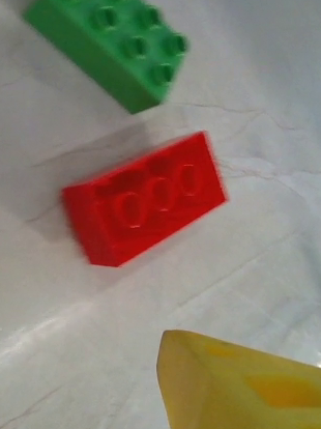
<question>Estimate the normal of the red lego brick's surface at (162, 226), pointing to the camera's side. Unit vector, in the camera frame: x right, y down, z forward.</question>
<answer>x=0.66, y=-0.06, z=-0.75</answer>
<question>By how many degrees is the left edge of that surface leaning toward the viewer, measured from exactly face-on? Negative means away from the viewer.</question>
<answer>42</answer>
